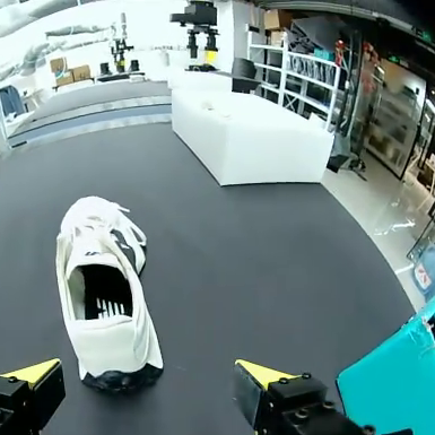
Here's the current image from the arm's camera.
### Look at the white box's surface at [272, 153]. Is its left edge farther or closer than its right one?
Closer

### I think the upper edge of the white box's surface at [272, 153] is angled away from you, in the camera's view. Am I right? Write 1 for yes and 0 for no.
0

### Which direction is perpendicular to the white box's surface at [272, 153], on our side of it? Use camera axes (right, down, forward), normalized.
x=0.38, y=0.62, z=-0.69

